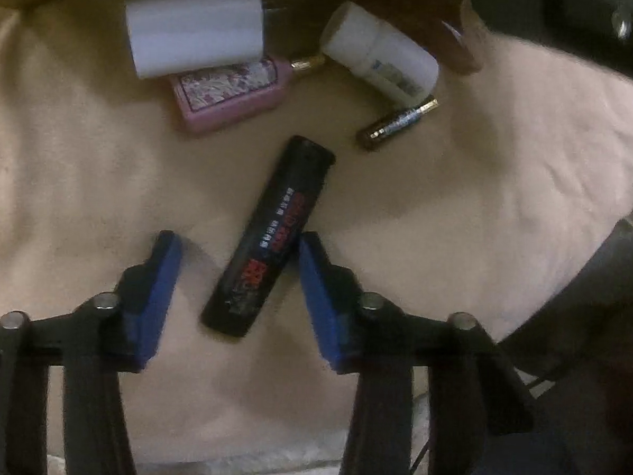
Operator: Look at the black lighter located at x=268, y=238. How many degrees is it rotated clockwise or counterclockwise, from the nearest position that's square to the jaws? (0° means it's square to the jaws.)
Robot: clockwise by 29 deg
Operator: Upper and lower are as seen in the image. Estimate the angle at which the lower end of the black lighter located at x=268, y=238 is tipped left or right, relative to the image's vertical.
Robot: left by 27 deg
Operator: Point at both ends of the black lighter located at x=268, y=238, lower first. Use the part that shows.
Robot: x=218, y=333 and x=314, y=141
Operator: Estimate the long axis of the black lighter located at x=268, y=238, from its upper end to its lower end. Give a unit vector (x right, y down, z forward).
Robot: x=-0.42, y=0.91, z=-0.05
